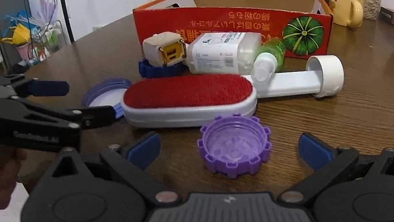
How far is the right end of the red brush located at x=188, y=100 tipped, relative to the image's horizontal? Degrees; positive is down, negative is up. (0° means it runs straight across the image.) -8
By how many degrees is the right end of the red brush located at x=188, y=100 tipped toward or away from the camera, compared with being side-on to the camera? toward by 8°
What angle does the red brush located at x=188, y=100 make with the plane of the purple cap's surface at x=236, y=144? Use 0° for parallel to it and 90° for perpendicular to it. 1°
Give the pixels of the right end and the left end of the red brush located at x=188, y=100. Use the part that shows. x=255, y=90 and x=122, y=109
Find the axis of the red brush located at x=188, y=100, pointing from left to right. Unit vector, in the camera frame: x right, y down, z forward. x=0.98, y=-0.15, z=-0.09
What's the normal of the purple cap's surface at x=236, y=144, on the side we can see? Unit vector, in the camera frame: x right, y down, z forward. x=-0.16, y=-0.75, z=-0.64
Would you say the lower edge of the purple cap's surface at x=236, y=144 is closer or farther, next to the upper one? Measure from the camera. closer
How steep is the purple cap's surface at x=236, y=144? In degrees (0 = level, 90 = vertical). 2°
